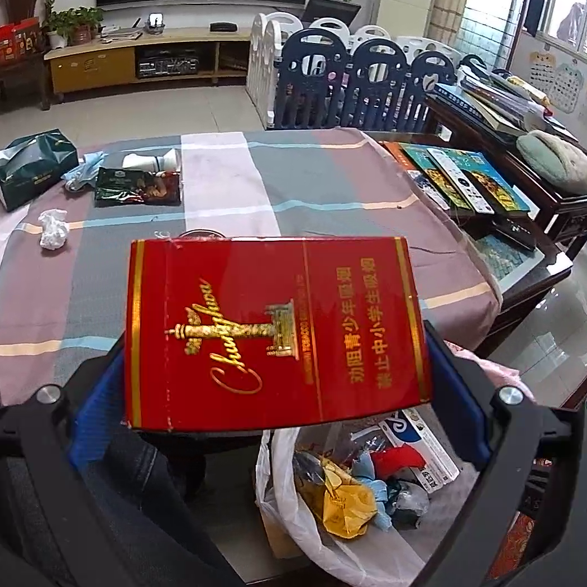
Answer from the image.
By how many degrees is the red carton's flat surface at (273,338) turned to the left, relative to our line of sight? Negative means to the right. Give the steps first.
Normal (right, down, forward): (0.16, -0.25, -0.95)
Result: -6
